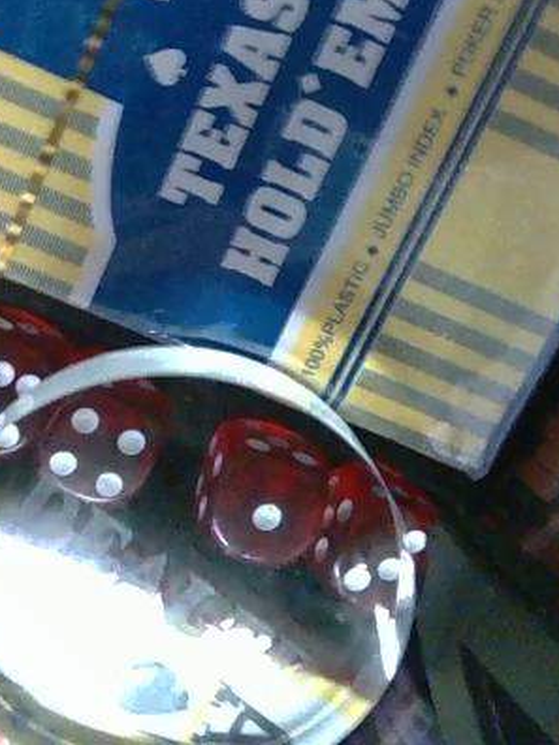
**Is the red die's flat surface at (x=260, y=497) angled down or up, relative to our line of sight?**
Down.

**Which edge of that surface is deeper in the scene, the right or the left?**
Right.

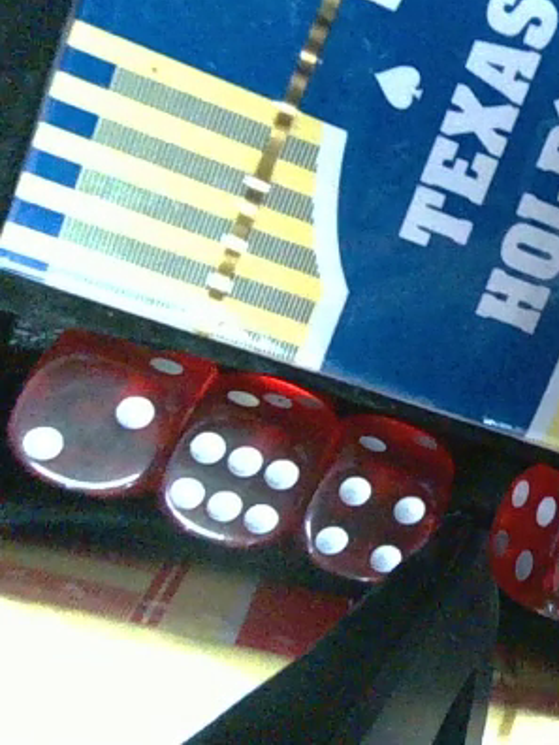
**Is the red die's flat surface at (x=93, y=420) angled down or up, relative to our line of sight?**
Down.

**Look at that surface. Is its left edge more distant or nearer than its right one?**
More distant.

